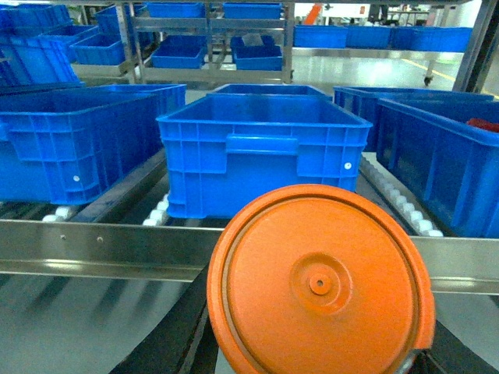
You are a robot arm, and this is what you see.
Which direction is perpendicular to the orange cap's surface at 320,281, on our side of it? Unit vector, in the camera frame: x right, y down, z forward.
(0.00, -0.23, -0.97)

